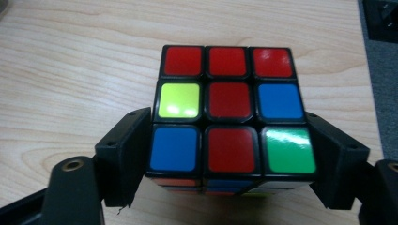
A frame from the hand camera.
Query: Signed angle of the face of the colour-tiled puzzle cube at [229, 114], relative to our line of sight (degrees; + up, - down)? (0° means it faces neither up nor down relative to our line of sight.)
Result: 27
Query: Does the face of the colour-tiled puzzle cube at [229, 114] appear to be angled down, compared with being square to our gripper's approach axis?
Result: No.
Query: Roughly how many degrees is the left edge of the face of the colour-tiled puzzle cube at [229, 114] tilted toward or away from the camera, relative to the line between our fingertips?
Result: Away from the camera by 2 degrees.
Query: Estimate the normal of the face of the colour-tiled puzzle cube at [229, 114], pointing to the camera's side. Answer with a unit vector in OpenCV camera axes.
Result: (-0.03, -0.46, -0.89)
